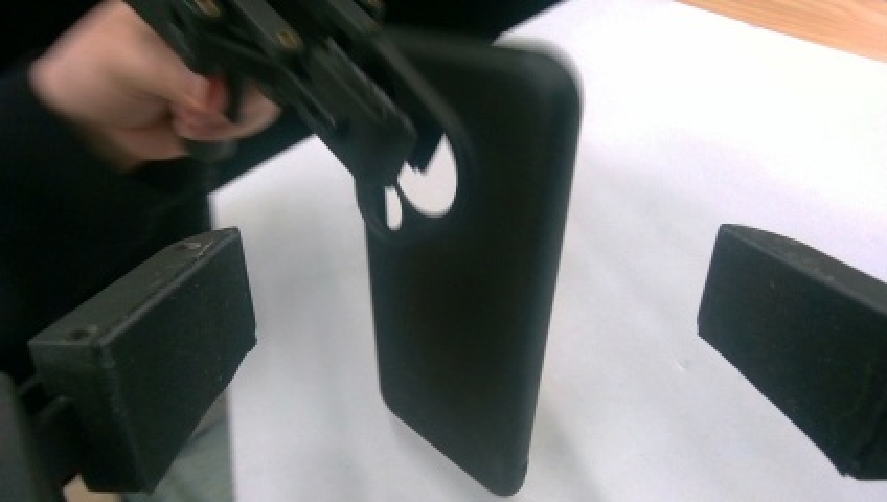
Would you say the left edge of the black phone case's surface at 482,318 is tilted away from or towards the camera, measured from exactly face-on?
Away
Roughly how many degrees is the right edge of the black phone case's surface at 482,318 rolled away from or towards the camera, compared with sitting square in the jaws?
41° towards
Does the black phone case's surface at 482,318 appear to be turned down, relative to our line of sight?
Yes
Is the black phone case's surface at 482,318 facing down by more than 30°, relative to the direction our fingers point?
No
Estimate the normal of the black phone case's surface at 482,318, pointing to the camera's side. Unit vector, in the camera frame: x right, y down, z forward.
[-0.66, 0.40, -0.64]
